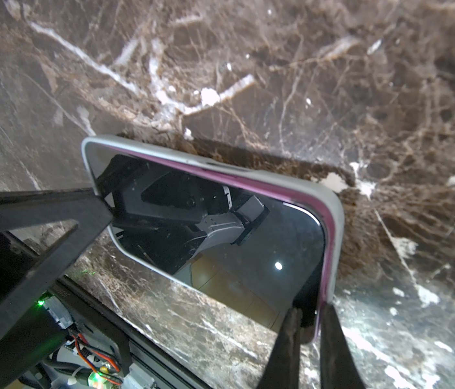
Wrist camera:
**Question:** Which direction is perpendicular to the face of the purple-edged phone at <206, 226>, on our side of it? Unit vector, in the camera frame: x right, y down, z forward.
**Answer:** [-0.65, 0.36, -0.67]

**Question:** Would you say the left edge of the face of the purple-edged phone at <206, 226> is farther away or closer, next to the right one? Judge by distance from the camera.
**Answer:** farther away

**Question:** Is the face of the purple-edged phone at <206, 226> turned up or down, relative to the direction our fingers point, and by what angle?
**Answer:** up by 4 degrees

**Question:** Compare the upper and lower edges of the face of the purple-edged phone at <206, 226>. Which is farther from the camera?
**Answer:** lower

